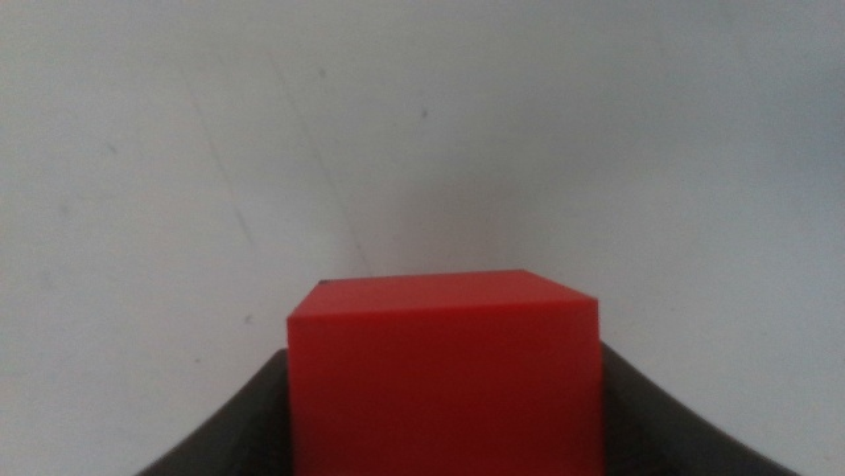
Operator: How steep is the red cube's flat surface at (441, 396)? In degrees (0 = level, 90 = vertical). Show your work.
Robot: Normal (right, down, forward): x=0.07, y=-0.01, z=-1.00
Up: x=0.08, y=0.02, z=-1.00
Result: 2 degrees
